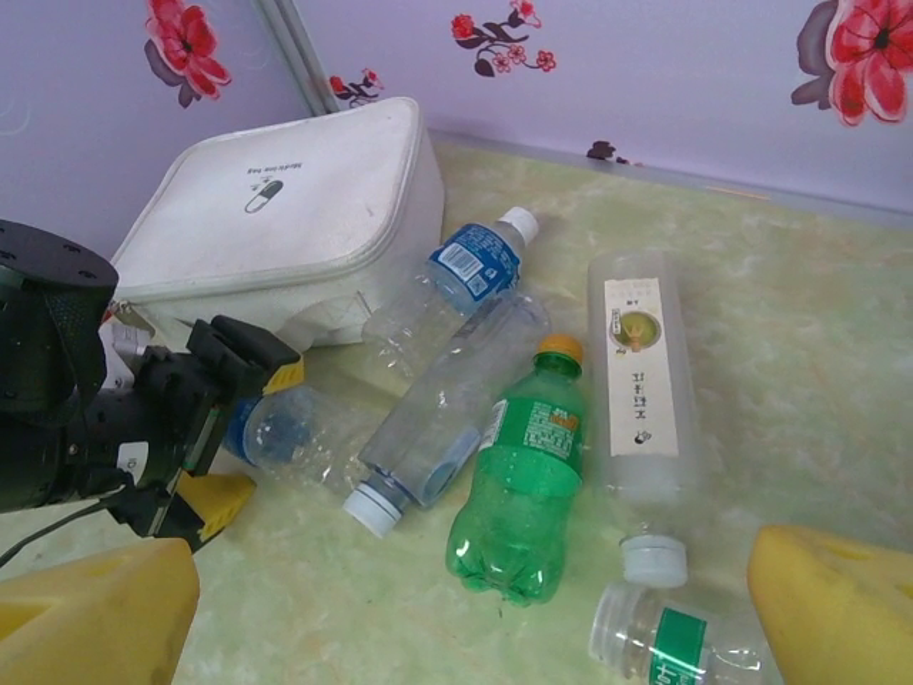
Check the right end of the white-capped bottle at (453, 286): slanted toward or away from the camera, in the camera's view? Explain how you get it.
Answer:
Ends: right (530, 213); left (378, 358)
Axis, left to right (right, down, forward): (0.67, -0.67, 0.31)
Result: Away
